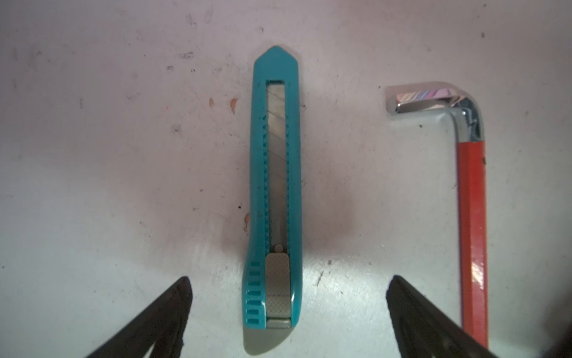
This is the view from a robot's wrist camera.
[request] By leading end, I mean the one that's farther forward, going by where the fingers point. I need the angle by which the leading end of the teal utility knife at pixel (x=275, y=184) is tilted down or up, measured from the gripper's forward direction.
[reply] 66 deg up
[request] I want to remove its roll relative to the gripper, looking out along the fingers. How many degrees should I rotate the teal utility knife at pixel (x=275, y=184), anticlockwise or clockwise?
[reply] turn it 2 deg anticlockwise
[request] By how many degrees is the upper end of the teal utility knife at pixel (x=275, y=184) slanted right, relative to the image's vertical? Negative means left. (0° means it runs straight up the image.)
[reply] 2
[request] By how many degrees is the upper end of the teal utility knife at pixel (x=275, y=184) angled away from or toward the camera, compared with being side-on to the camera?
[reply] 6 deg toward the camera
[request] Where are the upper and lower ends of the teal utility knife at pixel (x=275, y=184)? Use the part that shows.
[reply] (x=279, y=46) and (x=271, y=328)
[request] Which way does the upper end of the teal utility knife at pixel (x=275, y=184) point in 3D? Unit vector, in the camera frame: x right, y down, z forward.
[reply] x=0.03, y=-1.00, z=-0.05
